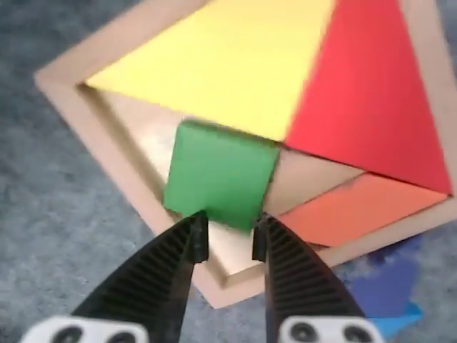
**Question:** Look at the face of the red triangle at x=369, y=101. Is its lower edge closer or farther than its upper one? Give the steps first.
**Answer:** Normal (right, down, forward): (0.04, 0.44, -0.90)
Result: Farther

